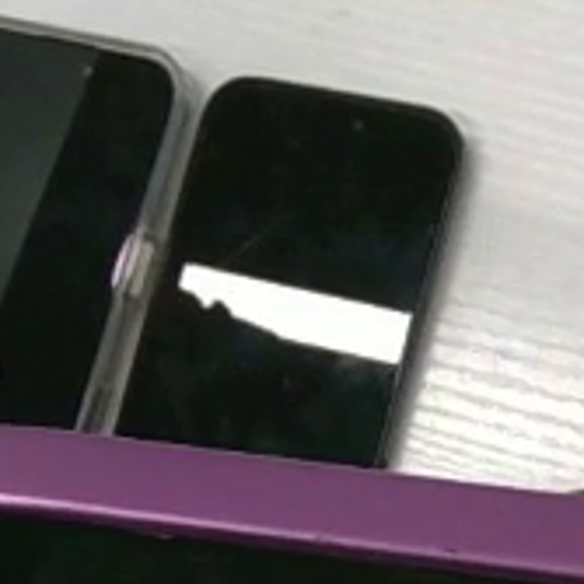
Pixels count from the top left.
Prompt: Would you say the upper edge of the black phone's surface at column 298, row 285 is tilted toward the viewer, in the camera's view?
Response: No

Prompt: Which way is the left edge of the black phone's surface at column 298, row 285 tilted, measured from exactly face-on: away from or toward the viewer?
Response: Away

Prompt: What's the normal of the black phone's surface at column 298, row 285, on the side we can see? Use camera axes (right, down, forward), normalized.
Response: (-0.30, -0.20, -0.93)

